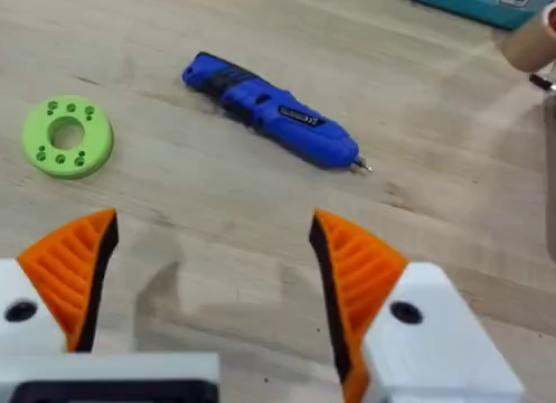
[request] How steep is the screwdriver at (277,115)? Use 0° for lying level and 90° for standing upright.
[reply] 1 degree
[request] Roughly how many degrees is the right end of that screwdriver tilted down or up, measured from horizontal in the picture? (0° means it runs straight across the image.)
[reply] 32 degrees down
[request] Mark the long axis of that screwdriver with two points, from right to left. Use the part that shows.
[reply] (368,172) and (189,60)
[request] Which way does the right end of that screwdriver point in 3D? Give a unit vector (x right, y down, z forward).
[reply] [0.83, 0.55, 0.06]
